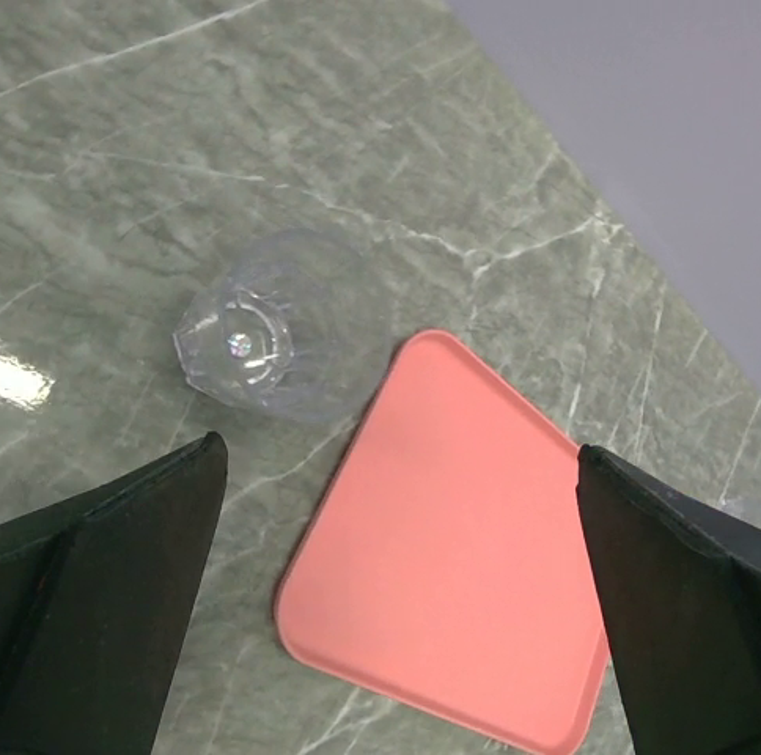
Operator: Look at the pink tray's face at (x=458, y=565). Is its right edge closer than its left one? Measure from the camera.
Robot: No.
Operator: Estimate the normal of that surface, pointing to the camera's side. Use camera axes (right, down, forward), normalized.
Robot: (0.56, -0.05, -0.83)
